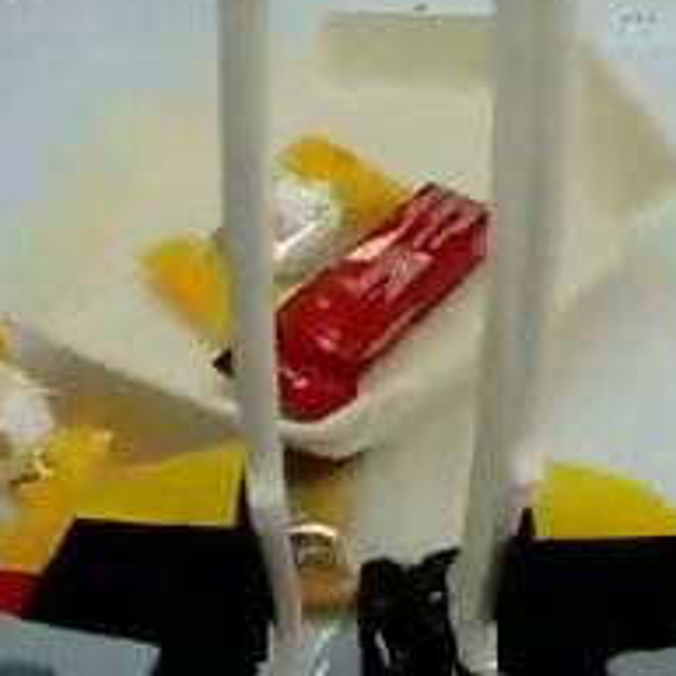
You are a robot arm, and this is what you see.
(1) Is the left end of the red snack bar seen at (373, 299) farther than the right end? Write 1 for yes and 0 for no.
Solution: 0
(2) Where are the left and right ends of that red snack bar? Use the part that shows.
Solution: (270, 397) and (474, 198)
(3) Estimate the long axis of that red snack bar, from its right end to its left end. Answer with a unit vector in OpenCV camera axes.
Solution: (-0.63, 0.62, -0.46)
